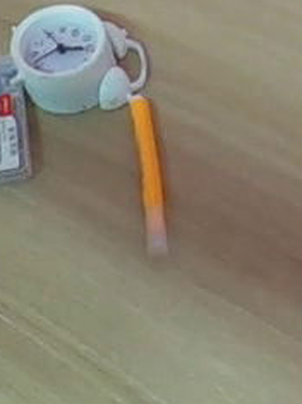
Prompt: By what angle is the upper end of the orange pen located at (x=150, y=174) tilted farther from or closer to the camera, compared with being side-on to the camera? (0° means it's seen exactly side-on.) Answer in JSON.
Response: {"direction": "farther", "degrees": 34}

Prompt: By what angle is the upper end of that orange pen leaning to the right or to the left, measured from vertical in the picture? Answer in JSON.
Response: {"direction": "left", "degrees": 7}

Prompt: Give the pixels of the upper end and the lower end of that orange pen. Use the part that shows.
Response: (x=138, y=95) and (x=158, y=253)

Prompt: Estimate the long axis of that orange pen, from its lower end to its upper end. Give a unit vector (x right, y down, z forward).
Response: x=-0.08, y=-0.85, z=0.53

